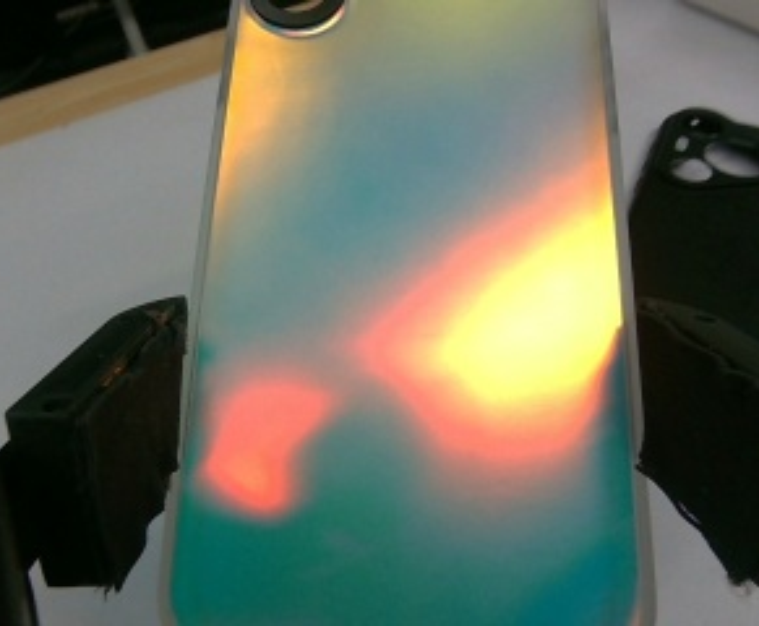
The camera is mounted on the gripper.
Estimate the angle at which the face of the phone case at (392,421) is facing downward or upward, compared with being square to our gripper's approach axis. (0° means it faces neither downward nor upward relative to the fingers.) 23 degrees upward
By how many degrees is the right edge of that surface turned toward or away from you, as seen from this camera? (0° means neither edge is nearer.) 6 degrees away from me
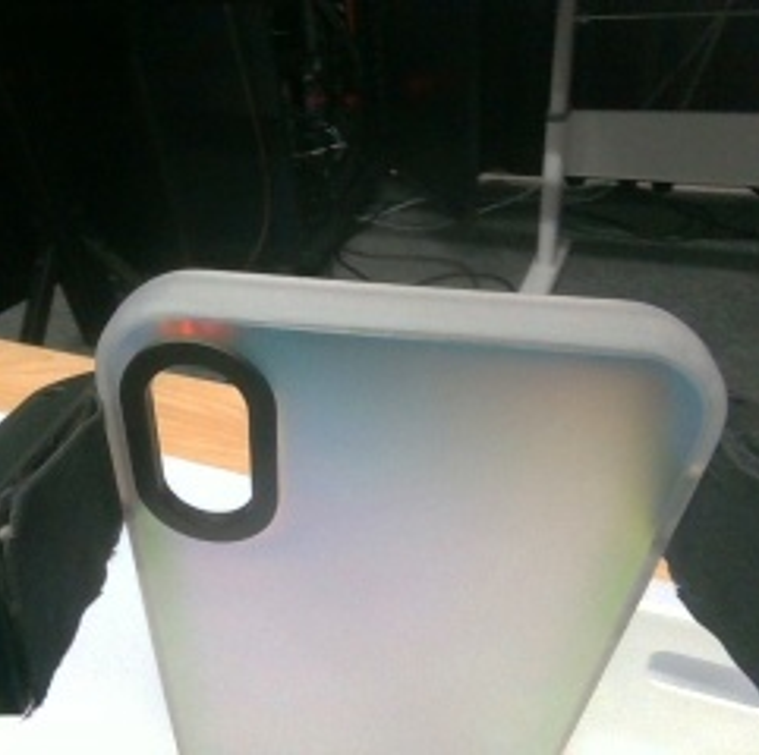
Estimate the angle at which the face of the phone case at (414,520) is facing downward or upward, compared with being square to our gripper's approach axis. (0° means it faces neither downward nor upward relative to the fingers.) 13 degrees downward
